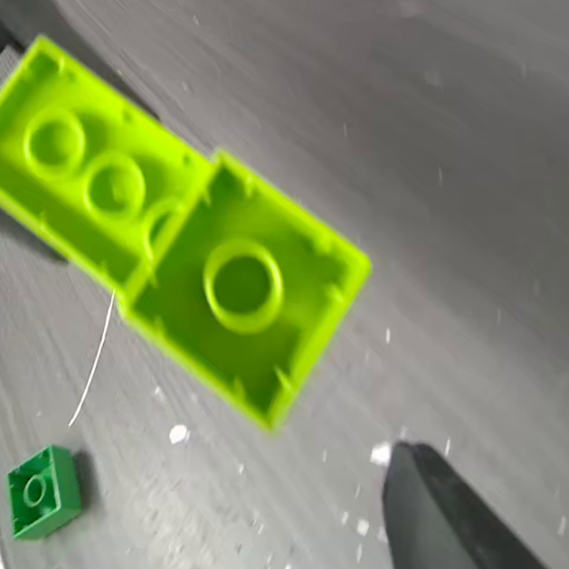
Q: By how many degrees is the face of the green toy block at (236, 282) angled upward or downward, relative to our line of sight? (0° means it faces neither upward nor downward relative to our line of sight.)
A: Down by 7°.
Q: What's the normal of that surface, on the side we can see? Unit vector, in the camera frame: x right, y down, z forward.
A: x=0.17, y=0.12, z=-0.98
